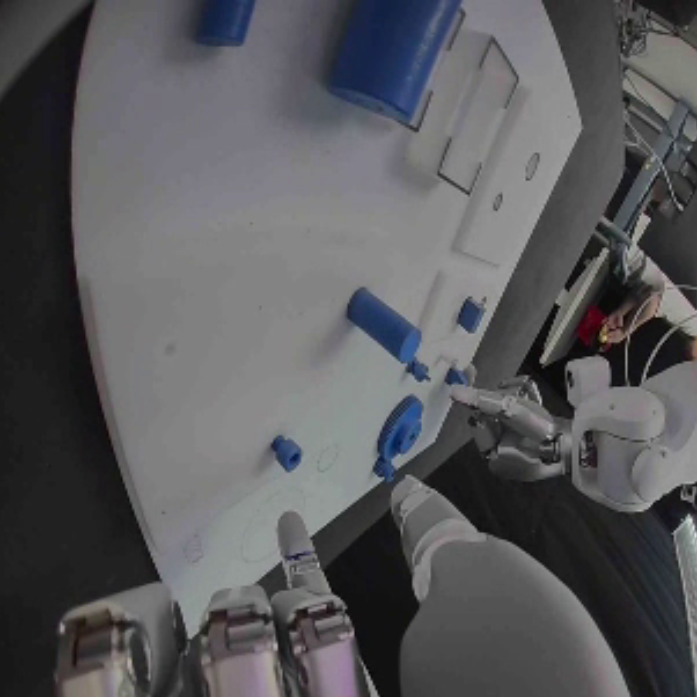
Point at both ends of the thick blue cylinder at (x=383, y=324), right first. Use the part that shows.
(x=415, y=350) and (x=351, y=299)
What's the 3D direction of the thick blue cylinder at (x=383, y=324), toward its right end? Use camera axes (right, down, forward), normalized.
(0.68, 0.48, -0.56)
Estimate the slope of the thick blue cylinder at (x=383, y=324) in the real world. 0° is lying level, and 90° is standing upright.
87°
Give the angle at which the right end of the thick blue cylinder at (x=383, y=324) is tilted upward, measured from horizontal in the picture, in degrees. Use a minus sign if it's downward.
-38
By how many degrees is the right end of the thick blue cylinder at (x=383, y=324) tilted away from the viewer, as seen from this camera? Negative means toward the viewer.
-32
